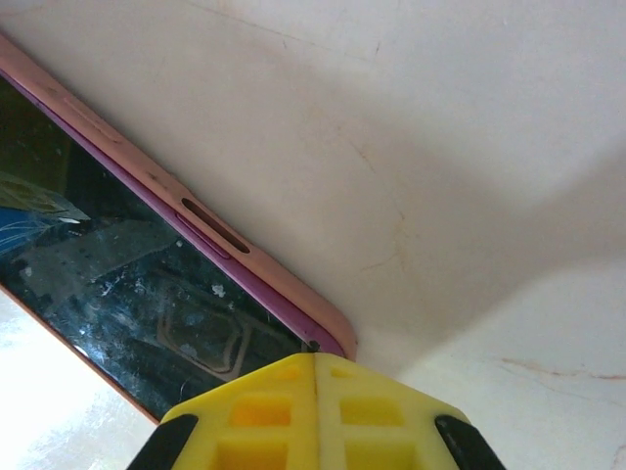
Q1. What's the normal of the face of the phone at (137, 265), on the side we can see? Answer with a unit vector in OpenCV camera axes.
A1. x=-0.26, y=0.30, z=-0.92

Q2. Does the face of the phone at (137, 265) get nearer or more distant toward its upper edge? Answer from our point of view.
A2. Nearer

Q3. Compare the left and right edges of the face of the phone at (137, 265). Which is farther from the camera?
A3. Left

